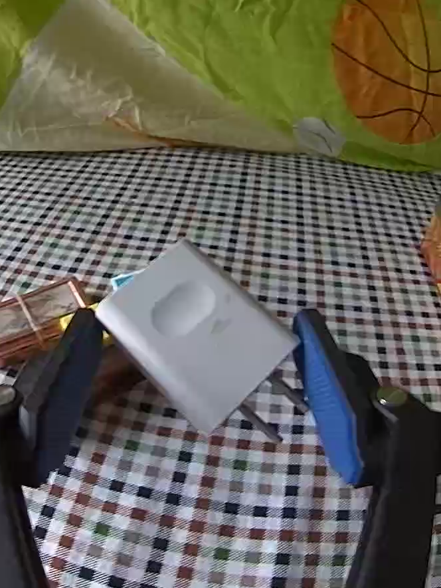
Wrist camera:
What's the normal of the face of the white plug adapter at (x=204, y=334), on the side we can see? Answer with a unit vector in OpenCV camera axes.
(0.08, -0.34, -0.94)

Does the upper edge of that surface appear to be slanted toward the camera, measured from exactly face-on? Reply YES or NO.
NO

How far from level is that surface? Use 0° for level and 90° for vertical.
25°.

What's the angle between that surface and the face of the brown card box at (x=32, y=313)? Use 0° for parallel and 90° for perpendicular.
26°.

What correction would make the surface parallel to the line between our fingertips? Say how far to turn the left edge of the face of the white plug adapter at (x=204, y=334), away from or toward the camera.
Turn it away from the camera by 1°.

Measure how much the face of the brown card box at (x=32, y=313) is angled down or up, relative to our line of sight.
Up by 45°.

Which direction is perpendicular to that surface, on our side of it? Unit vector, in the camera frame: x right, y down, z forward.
(0.04, -0.71, -0.70)

